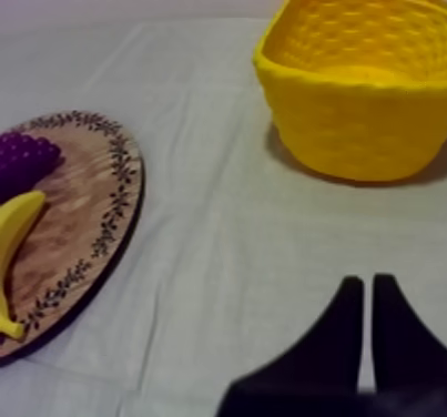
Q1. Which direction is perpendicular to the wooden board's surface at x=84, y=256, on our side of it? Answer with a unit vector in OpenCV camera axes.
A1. x=-0.27, y=-0.69, z=-0.68

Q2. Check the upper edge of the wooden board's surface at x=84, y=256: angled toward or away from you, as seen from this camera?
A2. Away from me.

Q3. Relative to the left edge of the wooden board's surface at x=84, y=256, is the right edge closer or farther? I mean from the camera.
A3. Closer.

